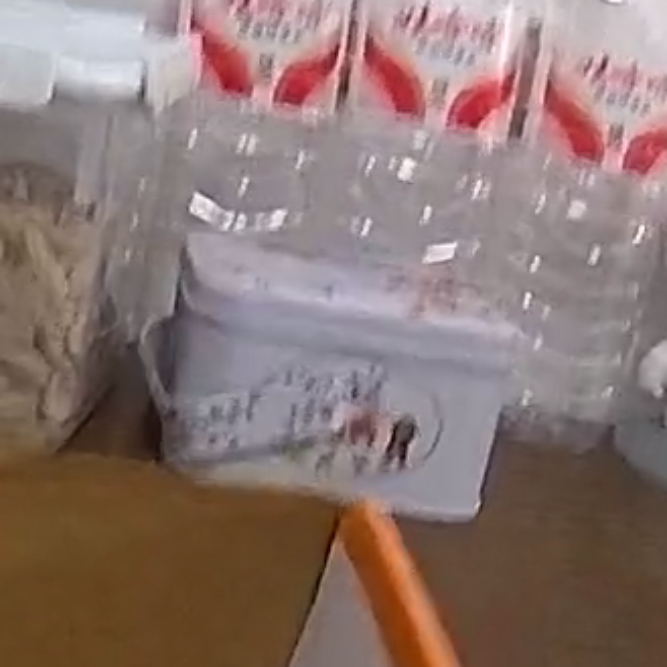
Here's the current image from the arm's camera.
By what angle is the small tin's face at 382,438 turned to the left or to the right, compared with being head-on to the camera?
17° to the right
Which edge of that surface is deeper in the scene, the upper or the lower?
the lower edge
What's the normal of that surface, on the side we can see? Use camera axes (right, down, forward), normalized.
[0.25, 0.27, -0.93]
